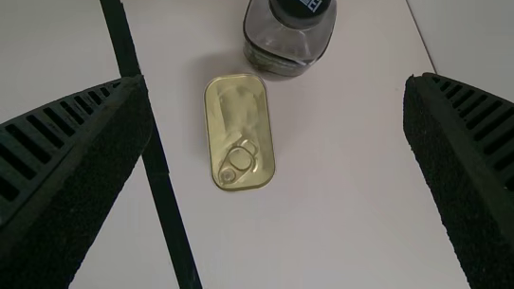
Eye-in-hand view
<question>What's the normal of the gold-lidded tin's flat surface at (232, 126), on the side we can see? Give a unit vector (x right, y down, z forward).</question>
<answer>x=0.04, y=0.03, z=-1.00</answer>
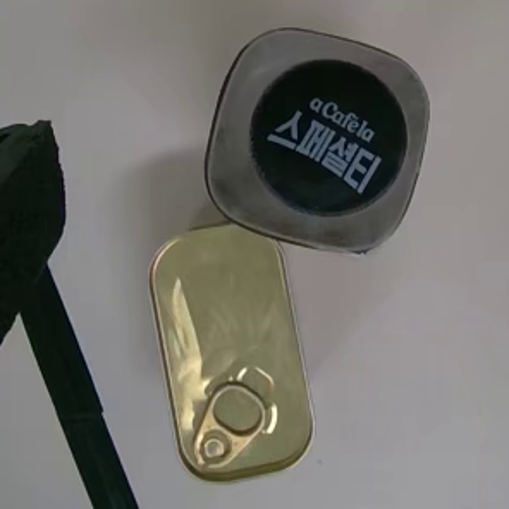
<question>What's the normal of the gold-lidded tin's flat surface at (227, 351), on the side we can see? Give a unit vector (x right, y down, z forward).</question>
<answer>x=-0.06, y=0.19, z=-0.98</answer>
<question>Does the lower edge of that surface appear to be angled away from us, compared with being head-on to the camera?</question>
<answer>Yes</answer>
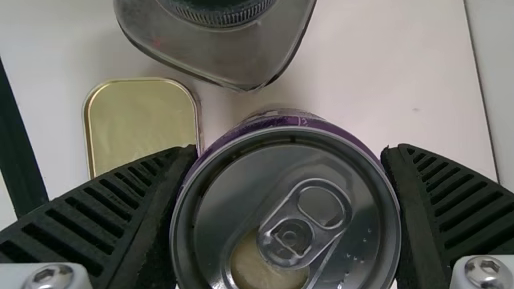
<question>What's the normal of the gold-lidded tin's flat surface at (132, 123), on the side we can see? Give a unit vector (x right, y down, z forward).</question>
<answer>x=0.01, y=0.15, z=-0.99</answer>
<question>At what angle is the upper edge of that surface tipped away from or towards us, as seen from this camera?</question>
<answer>6° towards us</answer>
